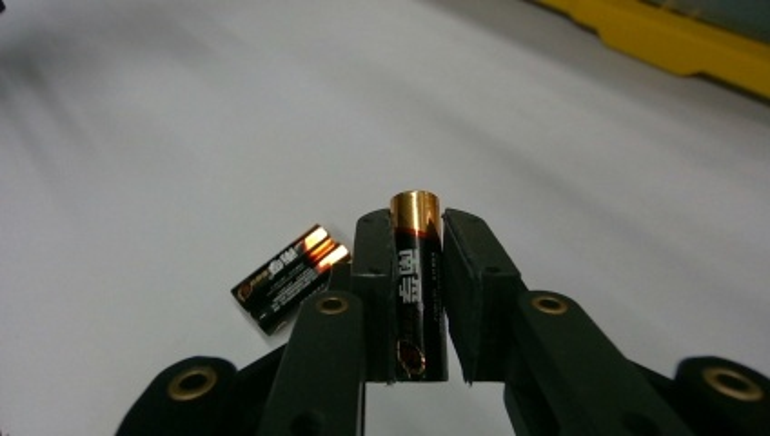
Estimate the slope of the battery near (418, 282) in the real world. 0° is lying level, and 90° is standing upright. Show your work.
Ends: upper (416, 191); lower (421, 380)
Axis, lower to upper (right, down, forward): (0.01, -0.89, 0.46)
Up: (-0.09, -0.54, -0.84)
Result: 6 degrees.
